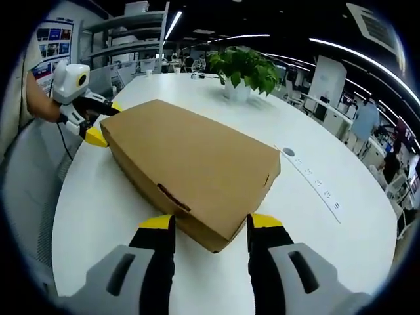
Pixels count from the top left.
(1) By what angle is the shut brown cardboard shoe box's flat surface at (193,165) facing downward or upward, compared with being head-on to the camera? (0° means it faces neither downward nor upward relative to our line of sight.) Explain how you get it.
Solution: Normal (right, down, forward): x=0.09, y=-0.75, z=-0.66
Result: 45° up.
